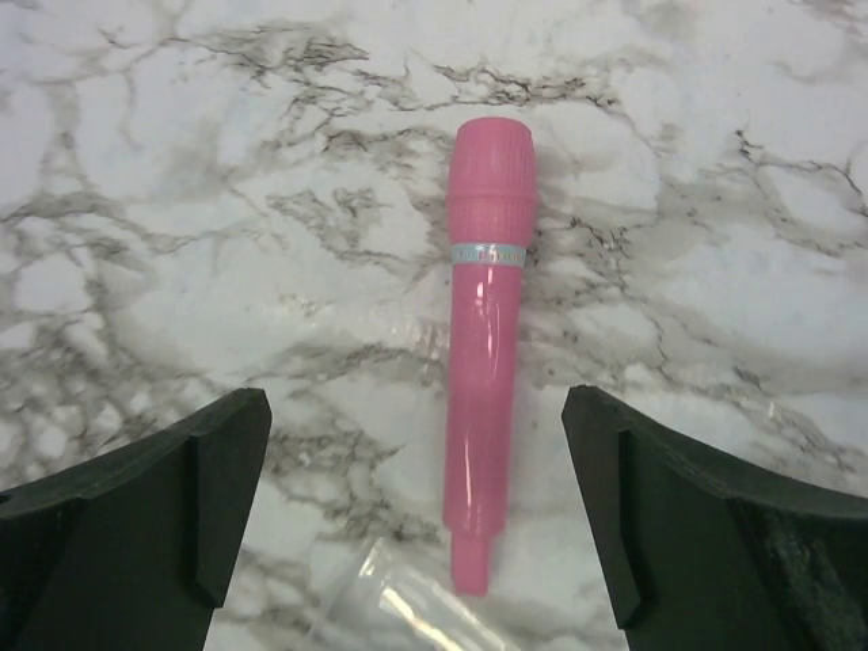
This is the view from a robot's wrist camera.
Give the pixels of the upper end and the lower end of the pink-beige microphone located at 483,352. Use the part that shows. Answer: 493,118 and 471,593
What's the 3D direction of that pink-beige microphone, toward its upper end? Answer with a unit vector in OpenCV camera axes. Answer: [0.04, -1.00, -0.04]
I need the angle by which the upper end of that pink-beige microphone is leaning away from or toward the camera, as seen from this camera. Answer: Toward by 6 deg.
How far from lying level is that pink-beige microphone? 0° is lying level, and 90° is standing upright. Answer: 4 deg.
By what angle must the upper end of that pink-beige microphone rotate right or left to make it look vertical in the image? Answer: Turn it left by 3 deg.
